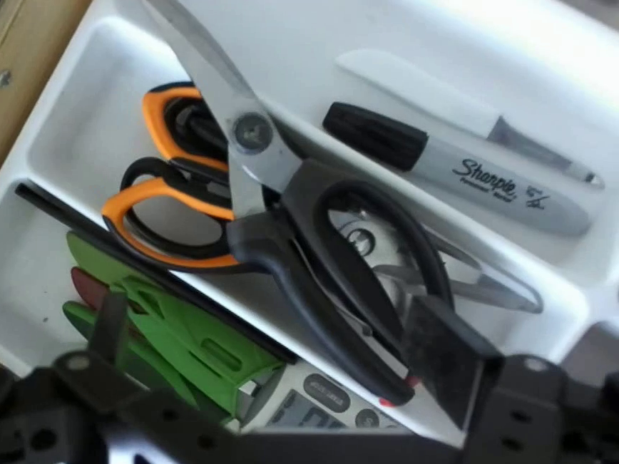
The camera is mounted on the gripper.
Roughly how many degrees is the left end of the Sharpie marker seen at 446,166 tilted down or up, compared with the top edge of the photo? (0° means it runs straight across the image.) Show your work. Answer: Ends: left 328,111; right 586,231
Result: 25° up
